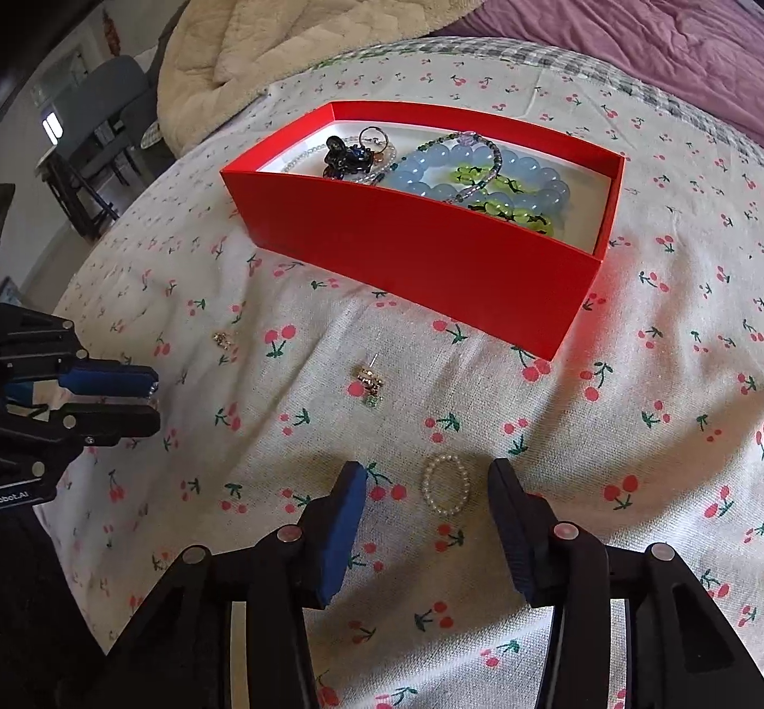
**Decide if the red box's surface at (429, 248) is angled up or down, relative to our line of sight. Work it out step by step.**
Normal (right, down, forward): x=-0.54, y=0.75, z=-0.37
Result: Down.

